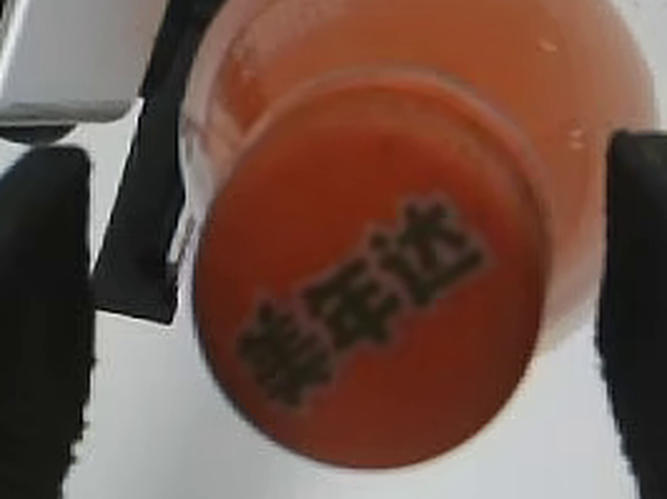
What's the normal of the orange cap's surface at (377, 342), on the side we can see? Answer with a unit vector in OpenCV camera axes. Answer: (-0.06, 0.40, -0.92)
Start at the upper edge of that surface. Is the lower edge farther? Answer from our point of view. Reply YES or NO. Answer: YES
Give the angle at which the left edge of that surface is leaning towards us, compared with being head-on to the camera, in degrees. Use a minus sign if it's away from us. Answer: -2
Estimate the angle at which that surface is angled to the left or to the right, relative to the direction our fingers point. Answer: Left by 4°
